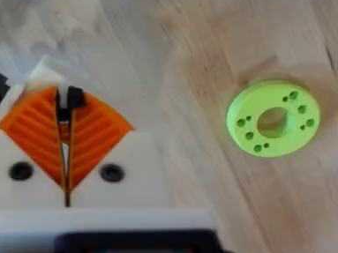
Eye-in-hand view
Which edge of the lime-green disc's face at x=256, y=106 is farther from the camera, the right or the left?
Right
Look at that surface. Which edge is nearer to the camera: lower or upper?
Upper
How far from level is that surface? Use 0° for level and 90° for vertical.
3 degrees
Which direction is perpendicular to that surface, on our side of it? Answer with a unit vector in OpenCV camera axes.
[0.16, 0.33, -0.93]
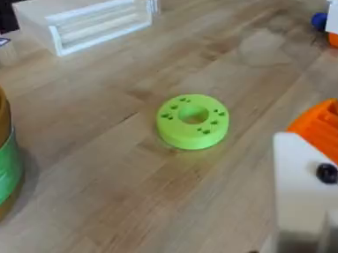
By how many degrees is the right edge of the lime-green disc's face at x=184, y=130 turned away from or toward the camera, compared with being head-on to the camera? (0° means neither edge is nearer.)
5 degrees toward
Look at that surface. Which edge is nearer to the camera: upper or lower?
Lower
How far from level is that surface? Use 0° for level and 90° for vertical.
3 degrees
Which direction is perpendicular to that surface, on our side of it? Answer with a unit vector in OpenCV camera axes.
[-0.09, -0.71, -0.70]
